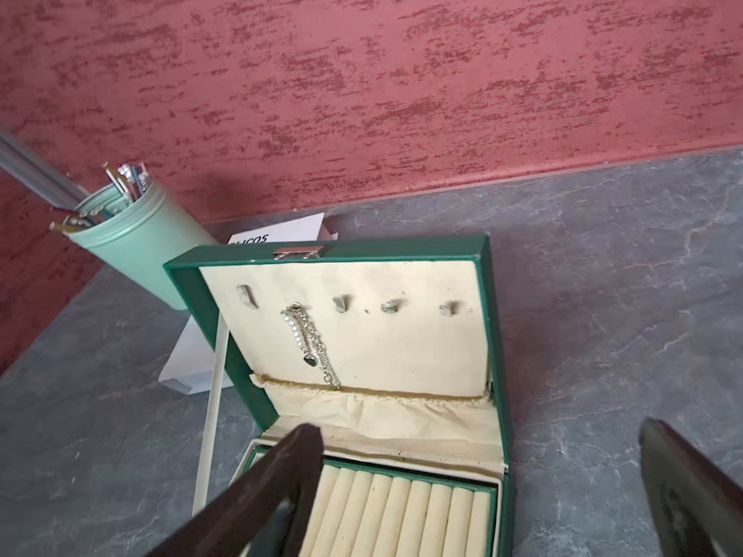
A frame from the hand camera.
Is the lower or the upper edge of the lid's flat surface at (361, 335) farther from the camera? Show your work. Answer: Normal (right, down, forward): [-0.43, 0.55, -0.72]
Result: the lower edge
